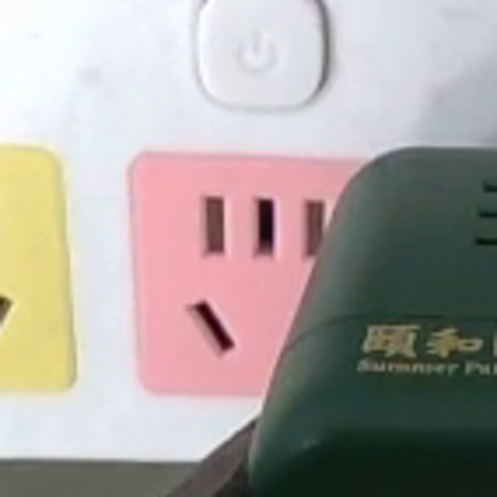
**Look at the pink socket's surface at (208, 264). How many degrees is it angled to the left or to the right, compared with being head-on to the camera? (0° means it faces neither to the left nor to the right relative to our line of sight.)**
8 degrees left

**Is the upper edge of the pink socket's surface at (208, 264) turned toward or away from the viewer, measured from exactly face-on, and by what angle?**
20 degrees toward

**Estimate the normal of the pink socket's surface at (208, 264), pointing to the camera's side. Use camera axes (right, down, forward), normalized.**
[-0.10, 0.33, -0.94]

